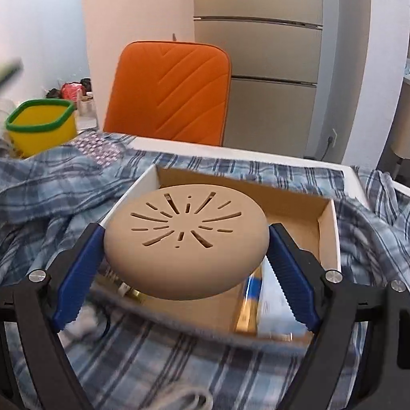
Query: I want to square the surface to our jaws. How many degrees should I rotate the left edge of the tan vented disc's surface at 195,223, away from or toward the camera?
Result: Turn it toward the camera by 4 degrees.
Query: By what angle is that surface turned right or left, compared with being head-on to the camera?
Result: Left by 4 degrees.
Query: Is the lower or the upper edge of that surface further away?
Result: The upper edge.
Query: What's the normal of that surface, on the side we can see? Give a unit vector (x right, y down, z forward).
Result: (-0.03, -0.80, -0.60)
